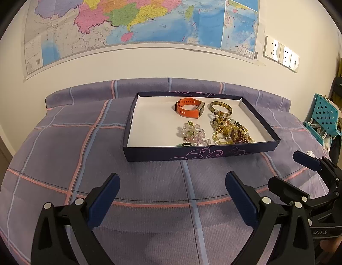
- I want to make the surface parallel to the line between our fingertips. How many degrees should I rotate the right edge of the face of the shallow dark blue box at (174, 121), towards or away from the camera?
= Turn it towards the camera by 3°.
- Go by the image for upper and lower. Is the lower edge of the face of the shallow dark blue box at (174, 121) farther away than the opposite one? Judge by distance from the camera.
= No.
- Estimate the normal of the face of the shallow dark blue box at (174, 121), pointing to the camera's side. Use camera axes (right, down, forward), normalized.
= (0.05, -0.74, -0.67)
